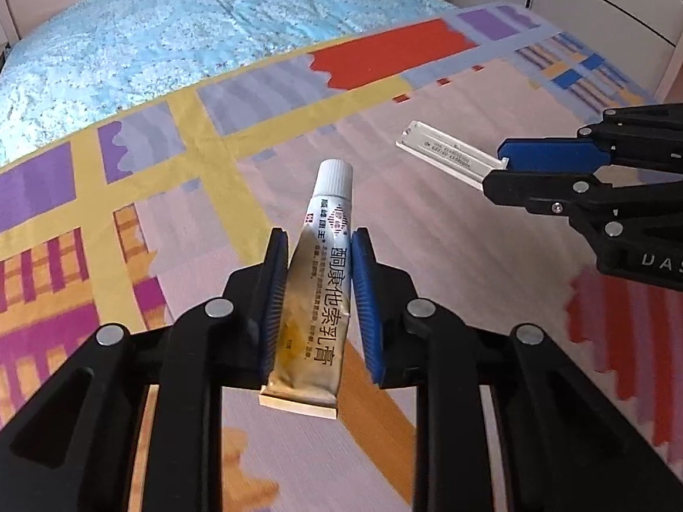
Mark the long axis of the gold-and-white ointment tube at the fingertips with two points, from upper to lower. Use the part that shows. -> (337, 159) and (298, 414)
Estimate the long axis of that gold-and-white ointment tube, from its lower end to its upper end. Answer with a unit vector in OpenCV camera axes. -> x=0.10, y=-0.86, z=0.49
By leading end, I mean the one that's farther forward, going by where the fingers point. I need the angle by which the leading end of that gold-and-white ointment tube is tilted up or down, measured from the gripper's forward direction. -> 29° up.
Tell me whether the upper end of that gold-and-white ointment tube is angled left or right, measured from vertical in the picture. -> Right.
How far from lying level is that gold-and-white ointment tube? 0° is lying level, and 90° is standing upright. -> 3°.
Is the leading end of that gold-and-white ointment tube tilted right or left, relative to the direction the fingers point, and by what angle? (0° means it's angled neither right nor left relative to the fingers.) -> 9° right.
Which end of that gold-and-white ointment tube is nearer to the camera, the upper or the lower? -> Lower.
